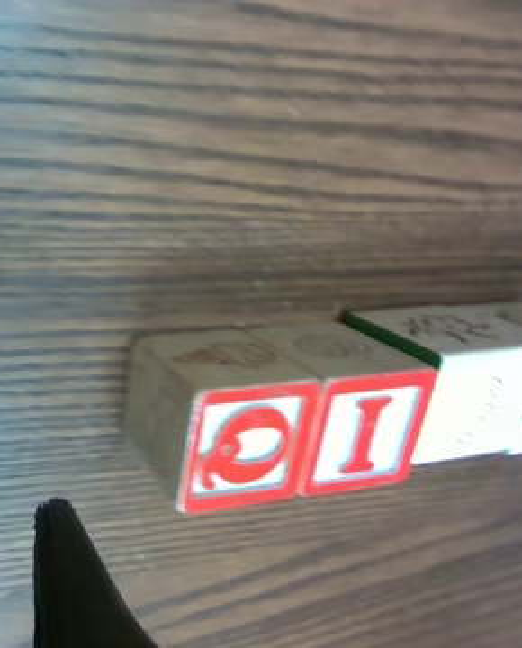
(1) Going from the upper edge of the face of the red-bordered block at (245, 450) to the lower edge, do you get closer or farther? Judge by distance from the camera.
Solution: farther
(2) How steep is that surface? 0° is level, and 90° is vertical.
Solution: 1°
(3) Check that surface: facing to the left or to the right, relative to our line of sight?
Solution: to the right
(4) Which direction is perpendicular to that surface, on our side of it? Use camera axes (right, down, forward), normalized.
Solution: [0.57, 0.34, -0.75]
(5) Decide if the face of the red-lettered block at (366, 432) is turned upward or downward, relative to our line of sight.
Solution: downward
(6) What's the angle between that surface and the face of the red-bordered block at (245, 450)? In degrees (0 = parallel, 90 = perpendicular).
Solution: 0°
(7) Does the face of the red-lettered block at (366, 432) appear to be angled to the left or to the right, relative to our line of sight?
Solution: to the right
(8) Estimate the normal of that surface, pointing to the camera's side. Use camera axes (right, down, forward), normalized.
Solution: [0.57, 0.34, -0.75]
